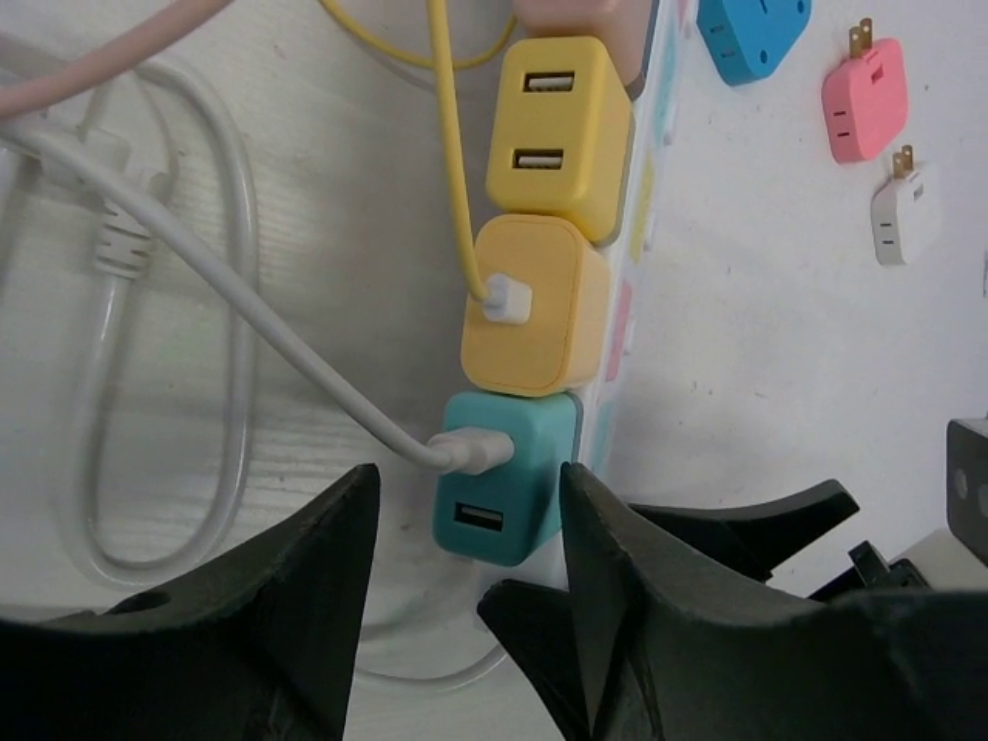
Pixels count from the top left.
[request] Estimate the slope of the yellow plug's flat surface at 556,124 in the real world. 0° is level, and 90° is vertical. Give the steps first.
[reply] Normal (right, down, forward): x=-0.38, y=-0.03, z=-0.92
Up: x=0.55, y=0.14, z=-0.82
Result: 57 deg
